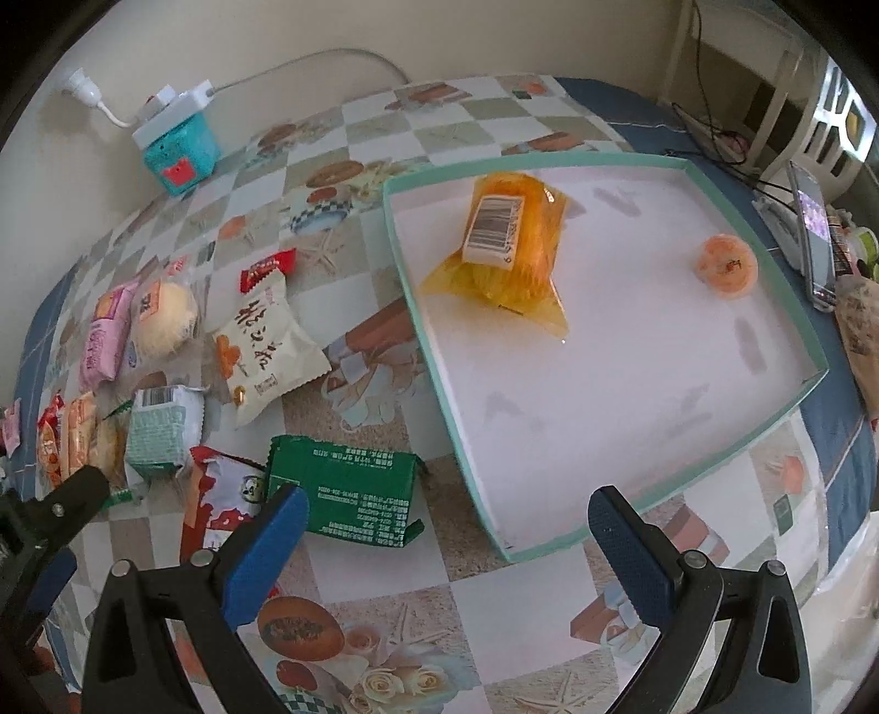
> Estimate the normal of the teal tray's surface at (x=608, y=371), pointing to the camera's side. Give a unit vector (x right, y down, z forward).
[-0.07, -0.41, -0.91]
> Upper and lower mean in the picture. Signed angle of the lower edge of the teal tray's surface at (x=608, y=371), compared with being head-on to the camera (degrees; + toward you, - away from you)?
24
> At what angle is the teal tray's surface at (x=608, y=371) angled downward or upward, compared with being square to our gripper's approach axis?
34 degrees up
